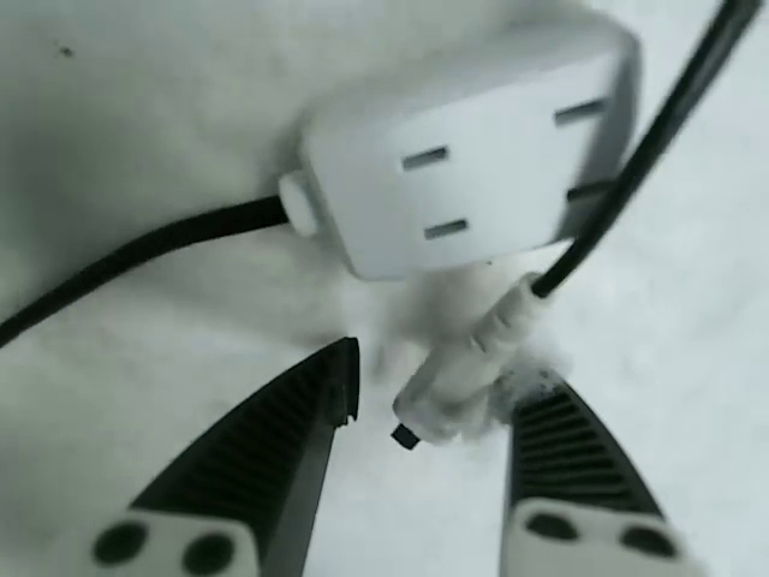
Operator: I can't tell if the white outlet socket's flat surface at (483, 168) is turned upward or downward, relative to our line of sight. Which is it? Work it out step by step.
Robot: Normal (right, down, forward): x=-0.06, y=0.58, z=-0.81
Result: Downward
